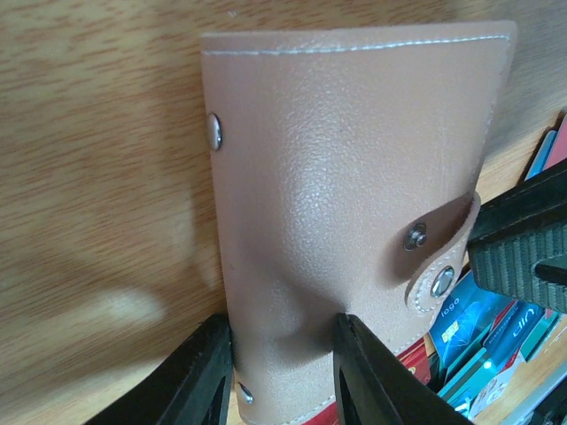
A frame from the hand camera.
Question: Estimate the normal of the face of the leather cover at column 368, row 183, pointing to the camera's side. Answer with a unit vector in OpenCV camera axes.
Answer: [0.51, 0.42, -0.75]

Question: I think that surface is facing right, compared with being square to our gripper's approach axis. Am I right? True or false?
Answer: true

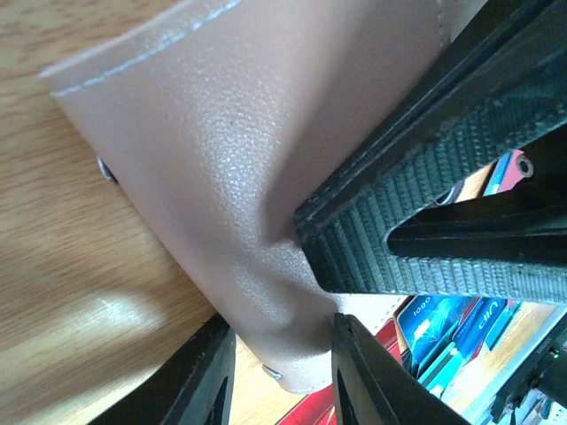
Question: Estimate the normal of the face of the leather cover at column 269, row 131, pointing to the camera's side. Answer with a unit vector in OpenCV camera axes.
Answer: [0.36, 0.36, -0.86]

